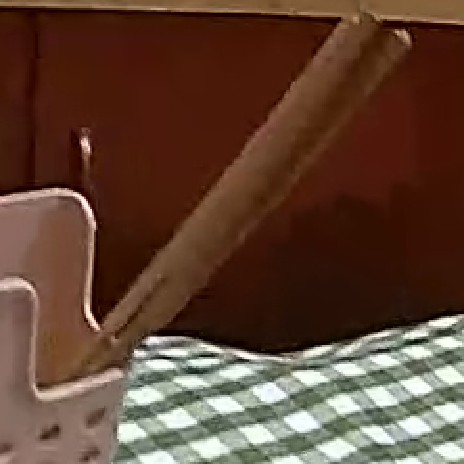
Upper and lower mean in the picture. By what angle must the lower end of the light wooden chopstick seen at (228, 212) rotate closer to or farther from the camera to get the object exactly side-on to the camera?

turn it closer to the camera by 19°

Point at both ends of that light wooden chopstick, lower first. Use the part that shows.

(54, 399) and (388, 16)

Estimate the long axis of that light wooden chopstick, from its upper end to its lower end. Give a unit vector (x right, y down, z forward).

x=-0.65, y=0.69, z=0.32

